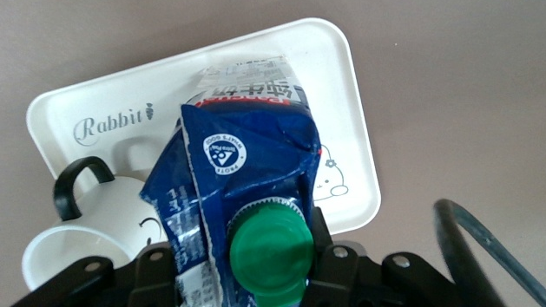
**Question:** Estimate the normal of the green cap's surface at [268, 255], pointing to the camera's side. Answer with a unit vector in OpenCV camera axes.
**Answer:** x=0.10, y=0.16, z=-0.98

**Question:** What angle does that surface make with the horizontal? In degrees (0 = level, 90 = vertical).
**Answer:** 18°

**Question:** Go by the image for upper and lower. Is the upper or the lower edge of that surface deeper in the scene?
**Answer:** Lower

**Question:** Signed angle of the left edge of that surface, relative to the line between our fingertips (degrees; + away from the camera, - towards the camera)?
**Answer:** -7

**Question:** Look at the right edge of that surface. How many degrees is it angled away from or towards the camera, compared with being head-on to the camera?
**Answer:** 6° away

